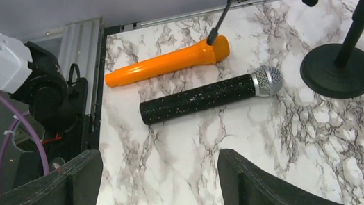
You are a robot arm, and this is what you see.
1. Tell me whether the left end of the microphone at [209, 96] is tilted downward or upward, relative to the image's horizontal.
downward
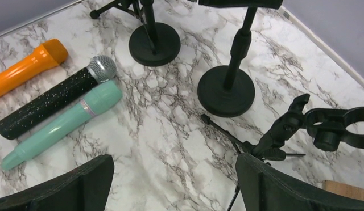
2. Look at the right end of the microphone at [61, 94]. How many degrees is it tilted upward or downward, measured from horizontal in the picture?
upward by 33°
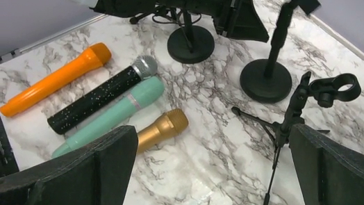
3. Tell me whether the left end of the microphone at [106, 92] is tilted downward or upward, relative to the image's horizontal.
downward
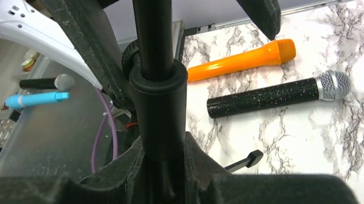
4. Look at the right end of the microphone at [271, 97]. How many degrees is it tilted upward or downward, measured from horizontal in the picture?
upward by 11°
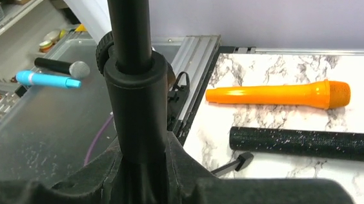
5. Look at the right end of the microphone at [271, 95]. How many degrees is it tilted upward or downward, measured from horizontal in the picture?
upward by 1°
